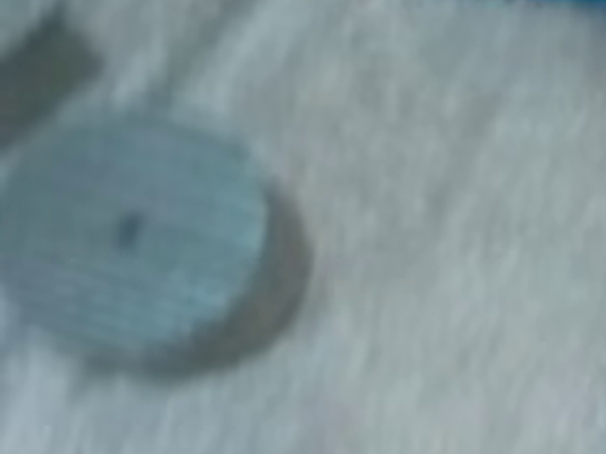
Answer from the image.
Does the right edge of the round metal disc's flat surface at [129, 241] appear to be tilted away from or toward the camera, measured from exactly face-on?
toward the camera
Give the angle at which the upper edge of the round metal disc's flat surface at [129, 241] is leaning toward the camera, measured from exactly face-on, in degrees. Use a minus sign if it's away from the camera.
-16
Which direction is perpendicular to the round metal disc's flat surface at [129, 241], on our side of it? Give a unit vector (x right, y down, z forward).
[-0.25, -0.27, -0.93]
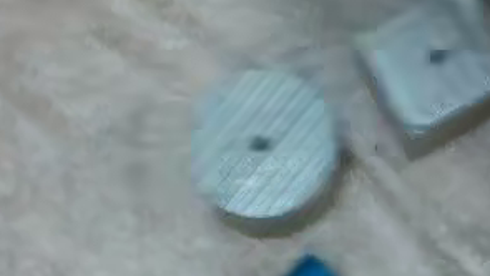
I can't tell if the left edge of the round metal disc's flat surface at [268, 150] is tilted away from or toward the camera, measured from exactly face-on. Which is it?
away from the camera
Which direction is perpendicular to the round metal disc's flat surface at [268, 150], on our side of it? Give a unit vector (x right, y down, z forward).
[-0.17, -0.33, -0.93]
